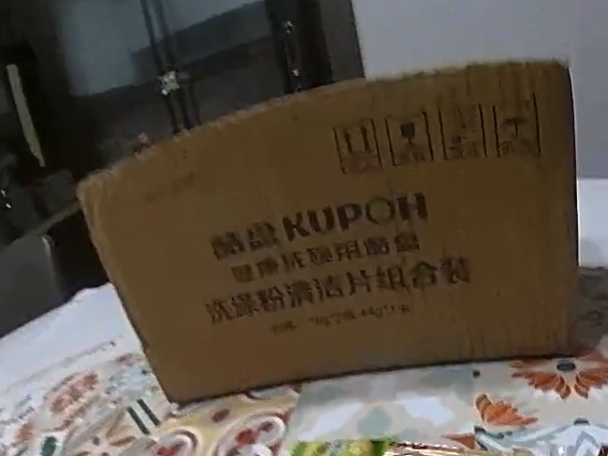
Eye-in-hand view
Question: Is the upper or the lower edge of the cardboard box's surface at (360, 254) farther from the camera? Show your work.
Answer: Normal (right, down, forward): [-0.28, 0.34, -0.90]
Result: Lower.

